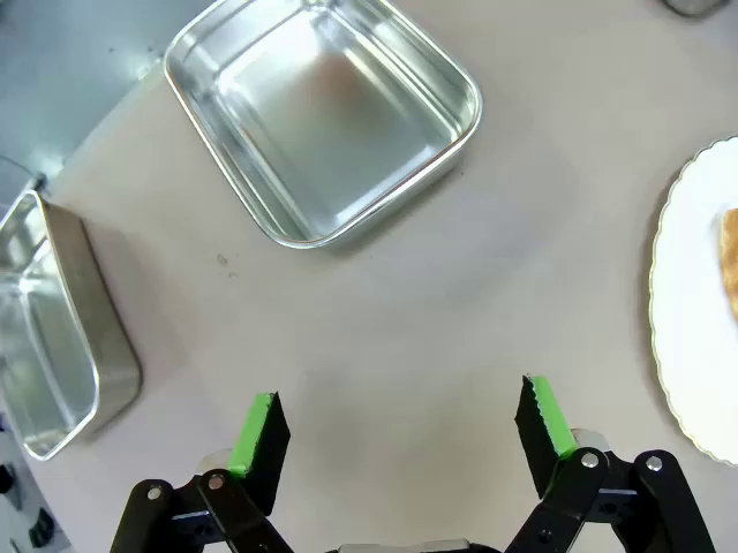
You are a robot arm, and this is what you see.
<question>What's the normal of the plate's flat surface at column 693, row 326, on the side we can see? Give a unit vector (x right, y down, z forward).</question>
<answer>[-0.14, -0.11, -0.98]</answer>
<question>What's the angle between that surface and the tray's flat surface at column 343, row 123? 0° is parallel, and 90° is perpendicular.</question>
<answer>2 degrees</answer>
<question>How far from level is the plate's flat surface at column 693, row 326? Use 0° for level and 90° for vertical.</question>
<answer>1 degree</answer>
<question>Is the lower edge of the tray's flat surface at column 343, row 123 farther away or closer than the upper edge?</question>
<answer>closer</answer>
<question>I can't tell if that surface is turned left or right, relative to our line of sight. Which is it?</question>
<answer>left</answer>
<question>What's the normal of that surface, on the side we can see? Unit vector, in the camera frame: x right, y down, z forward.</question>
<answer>[-0.18, -0.08, -0.98]</answer>
